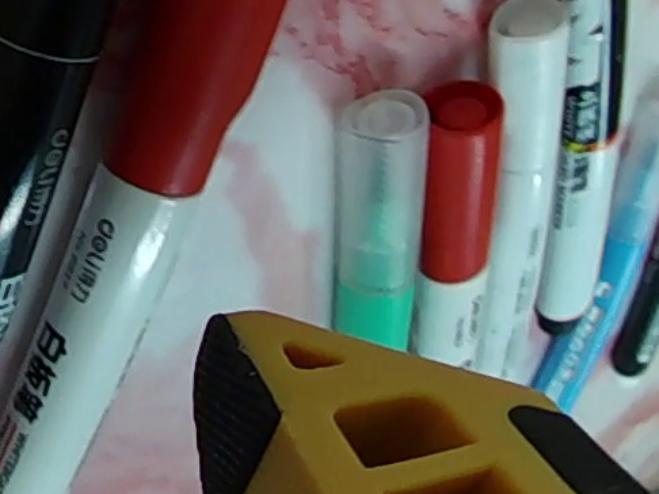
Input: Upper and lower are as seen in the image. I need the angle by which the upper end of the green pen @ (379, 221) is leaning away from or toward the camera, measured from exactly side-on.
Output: Toward by 36°.
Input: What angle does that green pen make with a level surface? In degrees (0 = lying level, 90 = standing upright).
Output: 5°.
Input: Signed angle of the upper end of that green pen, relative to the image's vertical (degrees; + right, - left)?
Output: 3
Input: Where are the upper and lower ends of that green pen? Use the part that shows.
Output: (383, 90) and (368, 350)
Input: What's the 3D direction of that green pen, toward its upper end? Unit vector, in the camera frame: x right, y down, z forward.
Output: x=-0.01, y=-0.80, z=-0.60
